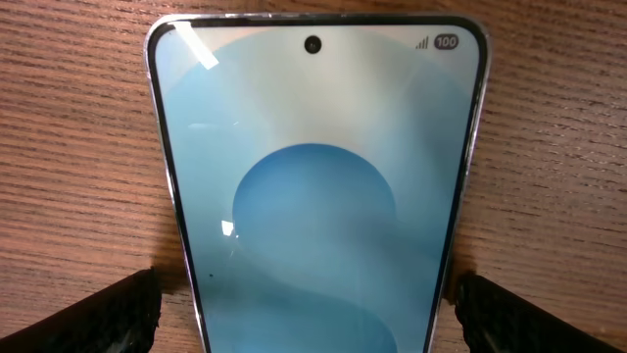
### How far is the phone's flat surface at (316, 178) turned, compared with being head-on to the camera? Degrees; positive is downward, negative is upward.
23

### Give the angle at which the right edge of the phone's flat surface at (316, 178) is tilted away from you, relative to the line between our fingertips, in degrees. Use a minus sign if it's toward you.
0

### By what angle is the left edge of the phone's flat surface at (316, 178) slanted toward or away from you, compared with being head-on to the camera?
0 deg

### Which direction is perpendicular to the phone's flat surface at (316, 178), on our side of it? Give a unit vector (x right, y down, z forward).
x=-0.01, y=0.38, z=-0.92

